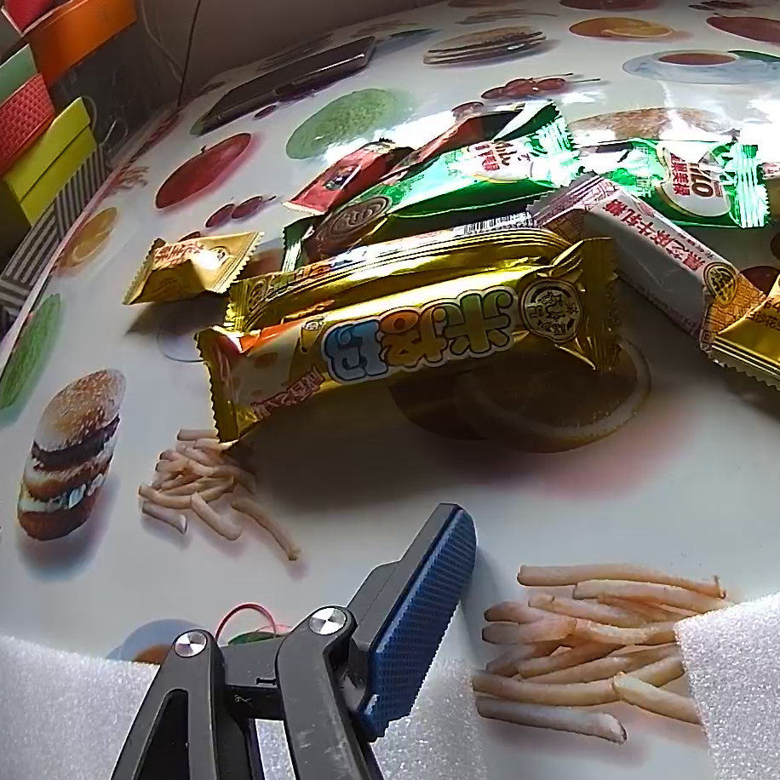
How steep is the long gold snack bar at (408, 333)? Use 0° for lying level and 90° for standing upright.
1 deg.
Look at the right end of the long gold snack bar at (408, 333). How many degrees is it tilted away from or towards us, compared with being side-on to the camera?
Towards by 16 deg.
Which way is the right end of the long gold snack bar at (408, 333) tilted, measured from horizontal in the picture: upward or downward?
Up.
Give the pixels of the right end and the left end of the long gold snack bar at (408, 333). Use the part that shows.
(618, 290) and (205, 386)
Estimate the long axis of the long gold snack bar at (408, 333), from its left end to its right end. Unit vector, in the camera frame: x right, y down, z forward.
[0.94, -0.20, -0.28]
